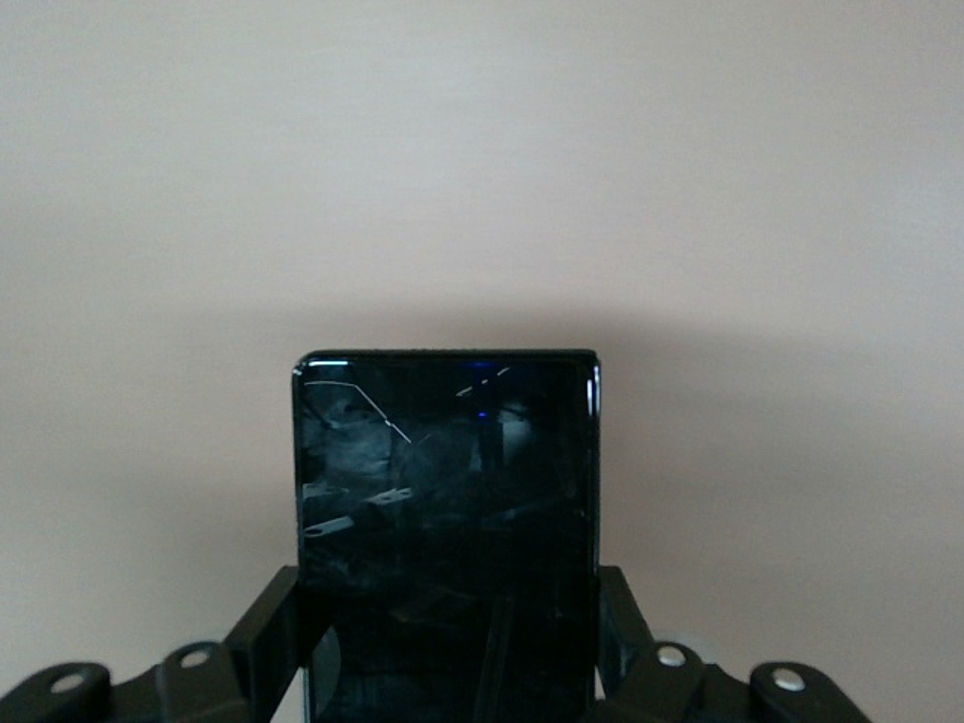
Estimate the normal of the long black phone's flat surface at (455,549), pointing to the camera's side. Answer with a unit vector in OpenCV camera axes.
(-0.02, 0.04, -1.00)

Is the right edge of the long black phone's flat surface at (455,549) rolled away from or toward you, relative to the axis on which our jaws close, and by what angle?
1° toward

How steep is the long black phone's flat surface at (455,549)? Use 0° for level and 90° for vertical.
11°

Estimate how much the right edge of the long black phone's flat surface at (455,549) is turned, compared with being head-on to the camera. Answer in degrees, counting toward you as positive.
4

